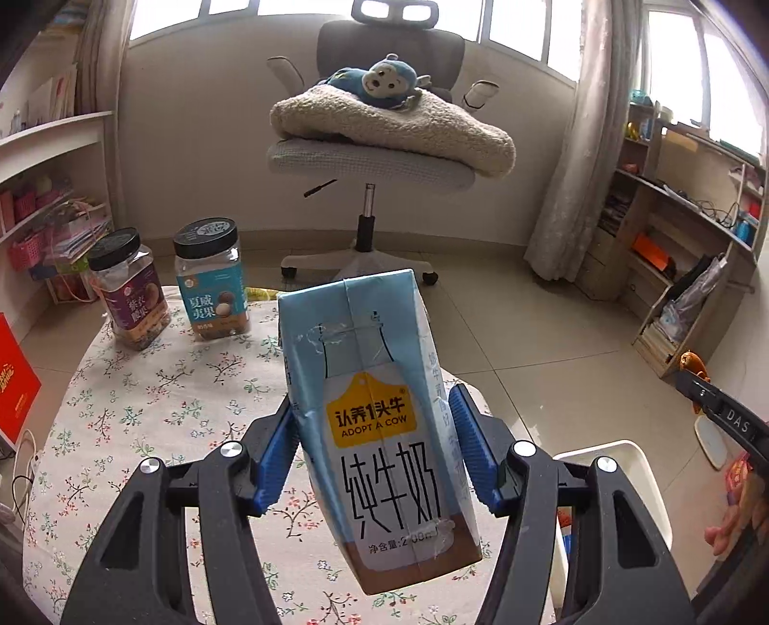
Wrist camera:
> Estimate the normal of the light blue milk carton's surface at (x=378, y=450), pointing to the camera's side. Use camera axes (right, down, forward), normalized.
[0.06, -0.29, -0.96]
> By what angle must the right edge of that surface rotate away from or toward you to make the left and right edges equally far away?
Turn it toward me by 2 degrees.
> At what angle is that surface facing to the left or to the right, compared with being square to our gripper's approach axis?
Right by 2 degrees.
